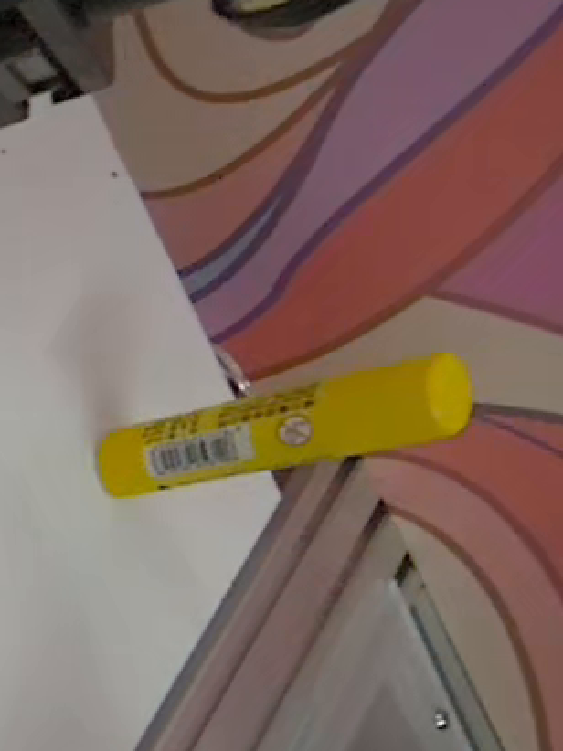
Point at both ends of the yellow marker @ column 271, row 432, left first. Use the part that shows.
column 99, row 468 and column 471, row 390
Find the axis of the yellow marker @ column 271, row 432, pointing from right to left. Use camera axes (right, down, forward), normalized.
(-0.91, 0.18, 0.38)
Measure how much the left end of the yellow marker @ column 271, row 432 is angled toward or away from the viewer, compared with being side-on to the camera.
Away from the viewer by 23°.
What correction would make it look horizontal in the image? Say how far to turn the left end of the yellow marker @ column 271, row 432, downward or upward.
Turn it upward by 12°.
